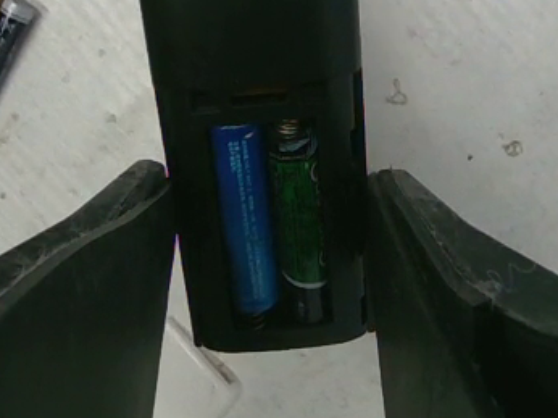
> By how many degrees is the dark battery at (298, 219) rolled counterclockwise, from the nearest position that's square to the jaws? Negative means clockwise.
7
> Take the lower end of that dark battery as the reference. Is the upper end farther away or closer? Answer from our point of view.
Closer
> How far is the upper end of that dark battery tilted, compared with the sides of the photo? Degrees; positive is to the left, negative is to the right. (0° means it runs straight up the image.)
6
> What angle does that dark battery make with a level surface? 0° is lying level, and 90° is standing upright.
15°
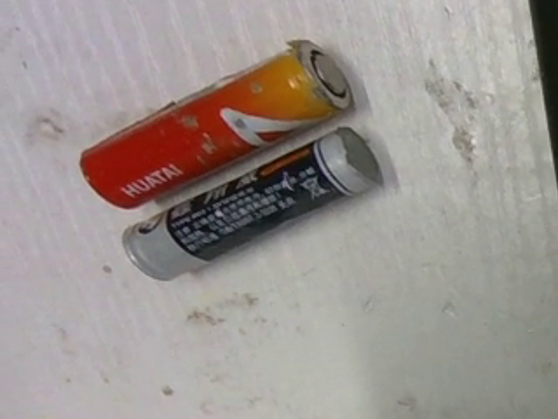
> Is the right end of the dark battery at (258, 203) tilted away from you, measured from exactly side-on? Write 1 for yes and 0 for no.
0
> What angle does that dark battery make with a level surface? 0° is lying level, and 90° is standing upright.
0°
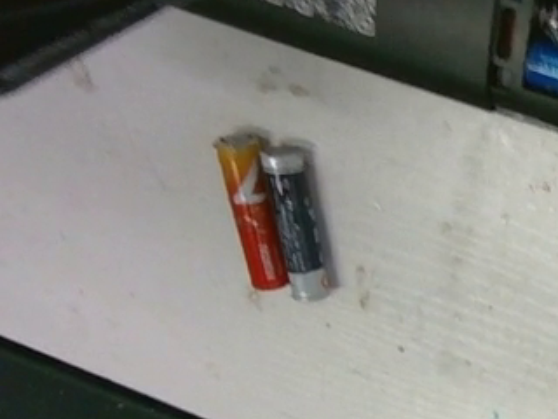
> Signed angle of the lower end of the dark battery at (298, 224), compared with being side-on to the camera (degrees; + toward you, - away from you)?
-20
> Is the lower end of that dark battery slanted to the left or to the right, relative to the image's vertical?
To the right
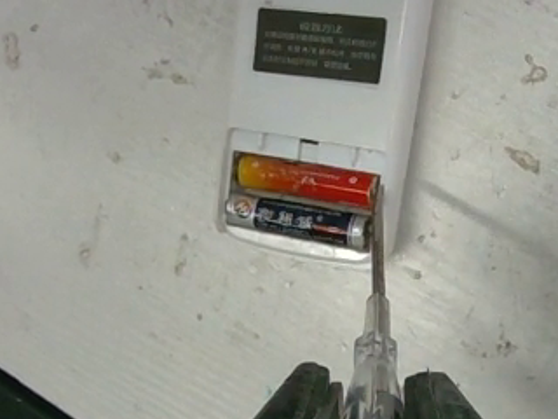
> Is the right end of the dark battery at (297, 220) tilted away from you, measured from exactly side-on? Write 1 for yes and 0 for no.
0
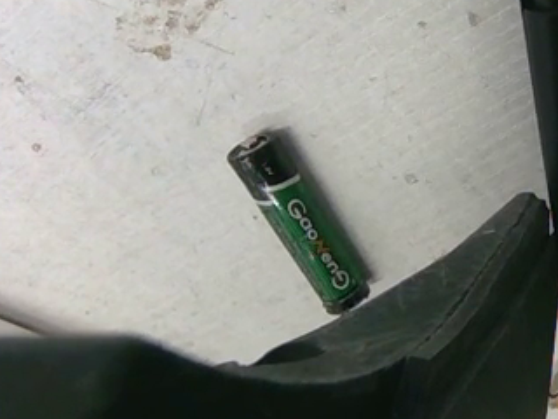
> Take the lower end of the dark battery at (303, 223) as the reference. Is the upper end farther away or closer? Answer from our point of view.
Closer
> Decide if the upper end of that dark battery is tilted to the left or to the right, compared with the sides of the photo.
To the left
